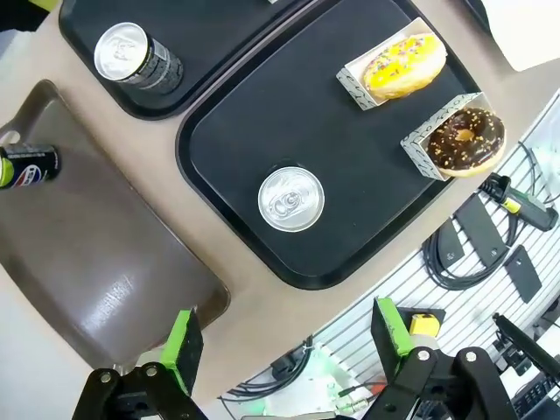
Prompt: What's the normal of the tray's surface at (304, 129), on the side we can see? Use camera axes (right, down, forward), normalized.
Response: [0.00, 0.22, -0.97]

